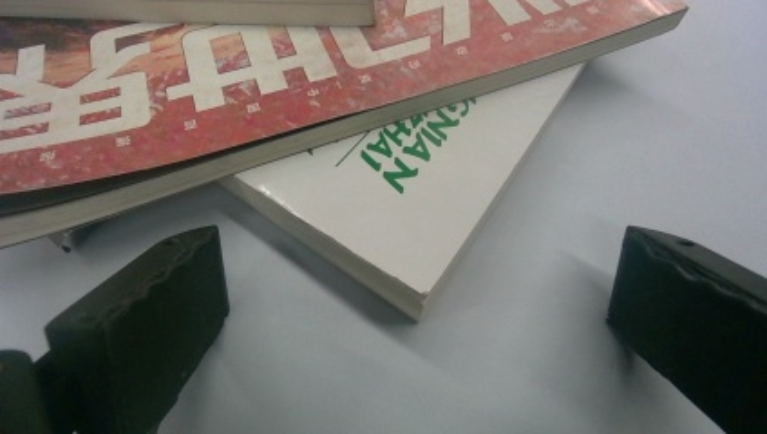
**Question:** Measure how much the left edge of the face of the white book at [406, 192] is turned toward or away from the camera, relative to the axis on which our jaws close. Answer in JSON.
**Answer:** {"direction": "away", "degrees": 2}

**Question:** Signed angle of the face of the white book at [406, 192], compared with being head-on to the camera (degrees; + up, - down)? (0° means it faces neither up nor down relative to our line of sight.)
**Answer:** 35

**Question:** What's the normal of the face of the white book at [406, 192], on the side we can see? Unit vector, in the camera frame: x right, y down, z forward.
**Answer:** x=-0.02, y=-0.52, z=-0.85

